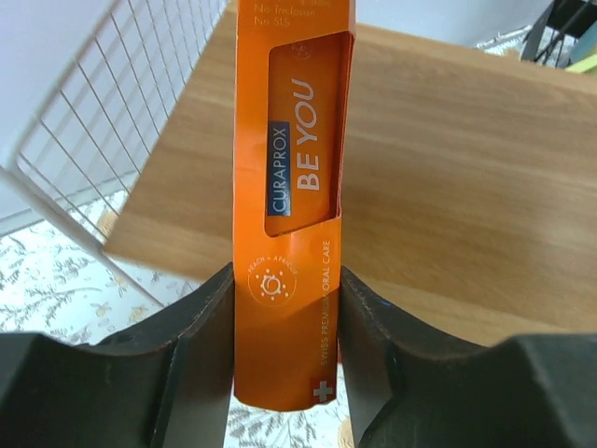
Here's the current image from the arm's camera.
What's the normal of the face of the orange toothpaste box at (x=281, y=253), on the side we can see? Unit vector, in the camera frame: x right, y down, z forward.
(0.11, 0.02, -0.99)

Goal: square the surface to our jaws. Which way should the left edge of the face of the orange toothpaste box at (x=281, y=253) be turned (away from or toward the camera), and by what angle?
turn it away from the camera by 6 degrees

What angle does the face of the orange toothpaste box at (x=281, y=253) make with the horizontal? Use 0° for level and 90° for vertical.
25 degrees

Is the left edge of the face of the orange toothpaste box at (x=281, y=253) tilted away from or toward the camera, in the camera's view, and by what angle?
toward by 4 degrees

